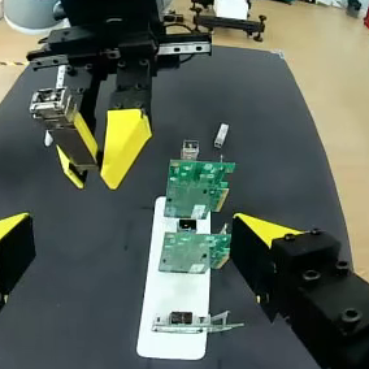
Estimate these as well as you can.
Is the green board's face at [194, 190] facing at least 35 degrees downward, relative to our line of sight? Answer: Yes.
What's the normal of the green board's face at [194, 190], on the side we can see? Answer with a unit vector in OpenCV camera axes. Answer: [0.00, 0.83, -0.56]
